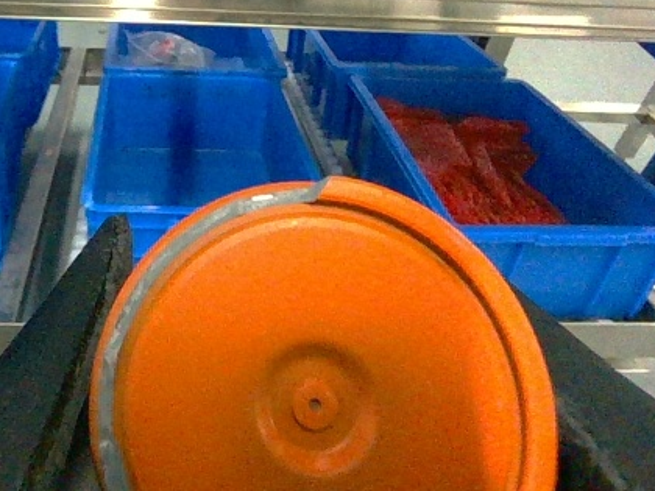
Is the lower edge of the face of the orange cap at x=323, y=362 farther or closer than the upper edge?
farther
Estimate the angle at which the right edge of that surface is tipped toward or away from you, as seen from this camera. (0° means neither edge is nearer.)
away from me by 7 deg
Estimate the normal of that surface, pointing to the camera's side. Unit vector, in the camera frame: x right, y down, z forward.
(0.13, 0.09, -0.99)
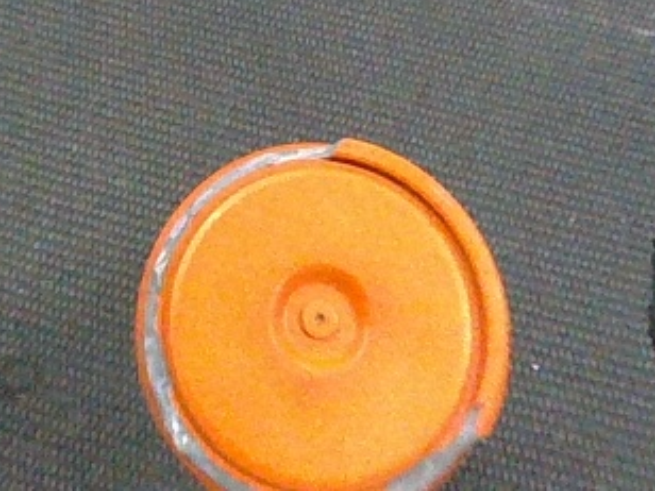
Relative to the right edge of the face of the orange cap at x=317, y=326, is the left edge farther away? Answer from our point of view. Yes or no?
no
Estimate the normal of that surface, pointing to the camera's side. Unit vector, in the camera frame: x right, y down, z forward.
(0.17, -0.12, -0.98)
